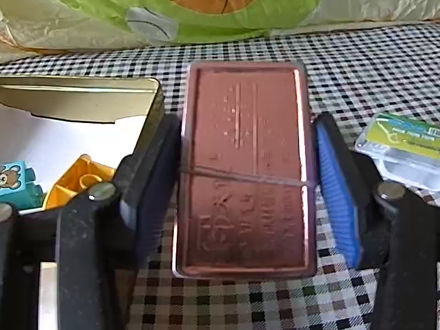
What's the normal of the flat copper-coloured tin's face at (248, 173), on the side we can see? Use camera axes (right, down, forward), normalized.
(-0.07, -0.29, -0.96)

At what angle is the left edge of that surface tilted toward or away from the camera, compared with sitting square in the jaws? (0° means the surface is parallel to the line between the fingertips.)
1 degree away from the camera

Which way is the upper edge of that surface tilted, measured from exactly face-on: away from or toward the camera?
Away from the camera

